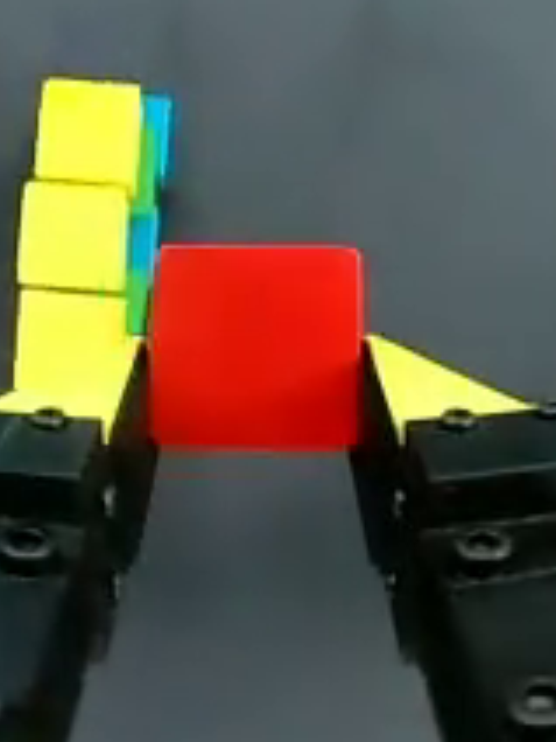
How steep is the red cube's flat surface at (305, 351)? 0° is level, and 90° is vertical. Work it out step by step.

Normal (right, down, forward): [0.20, -0.02, -0.98]
Up: [0.16, 0.09, -0.98]
Result: 7 degrees

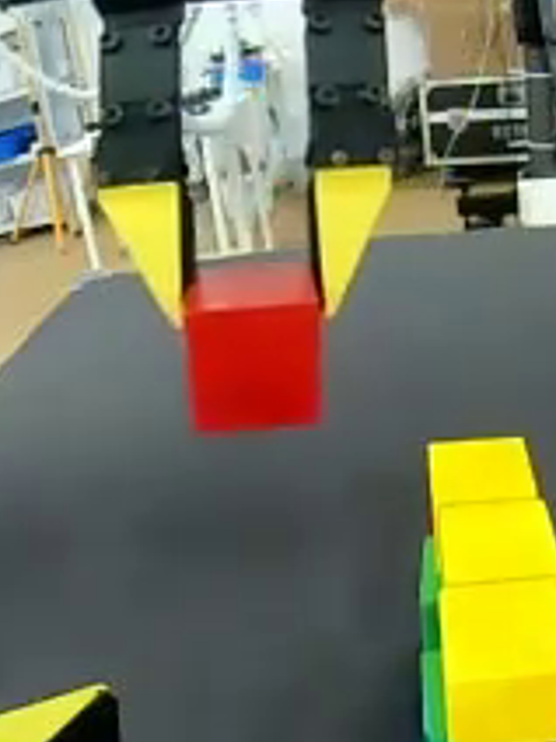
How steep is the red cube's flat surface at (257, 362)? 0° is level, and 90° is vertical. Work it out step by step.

Normal (right, down, forward): [0.01, 0.31, -0.95]
Up: [-0.18, -0.88, -0.44]
Result: 82 degrees

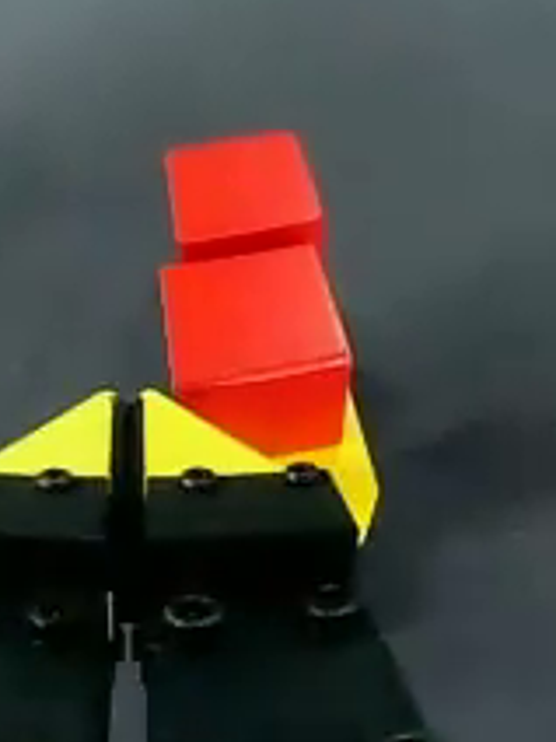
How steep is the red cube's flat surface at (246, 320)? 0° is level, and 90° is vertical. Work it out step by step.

Normal (right, down, forward): [-0.03, -0.56, -0.83]
Up: [-0.04, -0.57, -0.82]
Result: 1 degree

